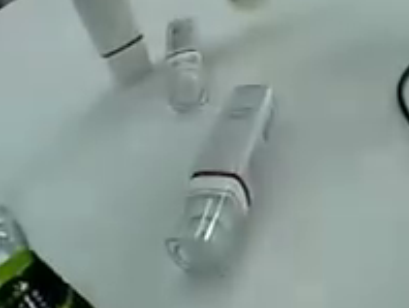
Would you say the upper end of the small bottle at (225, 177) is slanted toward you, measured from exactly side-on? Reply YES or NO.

NO

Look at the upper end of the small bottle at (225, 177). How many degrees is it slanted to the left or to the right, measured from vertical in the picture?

Right by 17 degrees

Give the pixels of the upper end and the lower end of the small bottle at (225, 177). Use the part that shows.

(255, 82) and (197, 274)

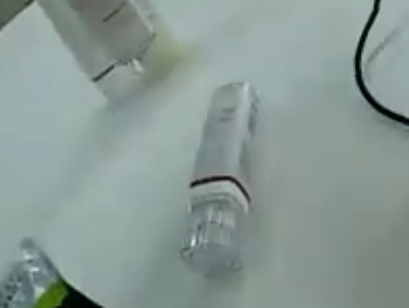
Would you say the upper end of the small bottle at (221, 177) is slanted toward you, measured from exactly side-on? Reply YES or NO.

NO

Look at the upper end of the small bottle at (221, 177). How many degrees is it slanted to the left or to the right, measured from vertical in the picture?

Right by 8 degrees

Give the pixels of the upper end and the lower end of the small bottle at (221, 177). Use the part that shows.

(238, 82) and (209, 274)

